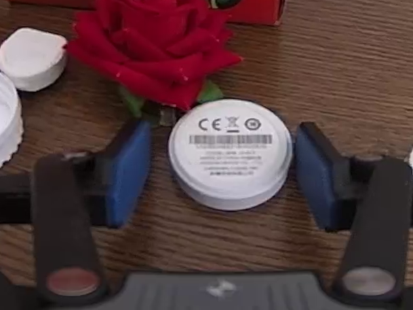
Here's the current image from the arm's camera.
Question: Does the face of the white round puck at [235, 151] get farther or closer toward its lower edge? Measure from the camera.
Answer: Closer

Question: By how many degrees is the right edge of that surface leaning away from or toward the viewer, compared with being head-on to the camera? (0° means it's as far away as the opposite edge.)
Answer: Away by 4°

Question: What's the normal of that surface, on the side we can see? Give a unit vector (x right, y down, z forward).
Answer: (0.02, -0.55, -0.83)

